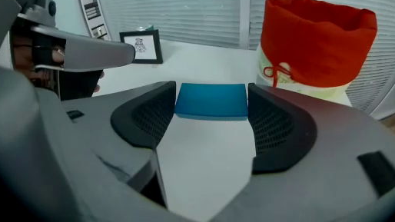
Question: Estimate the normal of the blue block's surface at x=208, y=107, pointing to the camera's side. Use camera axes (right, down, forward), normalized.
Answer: x=-0.12, y=-0.11, z=-0.99

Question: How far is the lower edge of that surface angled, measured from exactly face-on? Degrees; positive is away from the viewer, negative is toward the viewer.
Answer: -7

